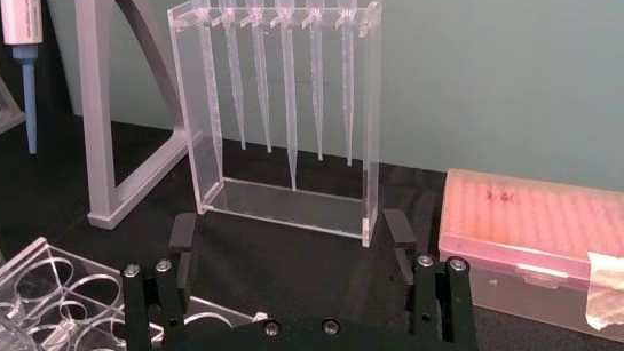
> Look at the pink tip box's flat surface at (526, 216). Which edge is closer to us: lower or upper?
the lower edge
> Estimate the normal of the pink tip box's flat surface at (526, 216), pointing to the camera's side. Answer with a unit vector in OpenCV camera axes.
x=-0.01, y=-0.79, z=-0.62
